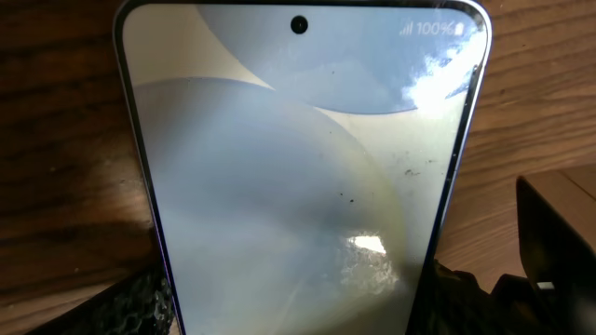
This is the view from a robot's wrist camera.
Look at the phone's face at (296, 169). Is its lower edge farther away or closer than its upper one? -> farther away
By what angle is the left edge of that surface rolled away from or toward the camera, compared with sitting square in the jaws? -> toward by 4 deg
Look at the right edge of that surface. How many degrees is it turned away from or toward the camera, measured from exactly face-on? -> away by 4 deg
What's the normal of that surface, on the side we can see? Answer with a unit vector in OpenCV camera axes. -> [0.07, 0.38, -0.92]
